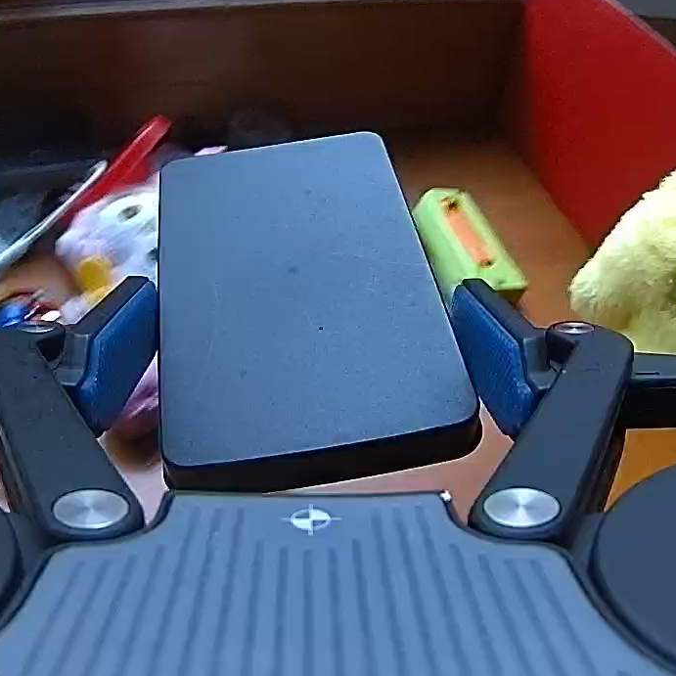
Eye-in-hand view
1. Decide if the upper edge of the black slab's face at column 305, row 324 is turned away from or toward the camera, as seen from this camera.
Away
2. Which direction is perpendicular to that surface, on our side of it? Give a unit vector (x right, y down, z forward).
(-0.04, -0.61, -0.79)
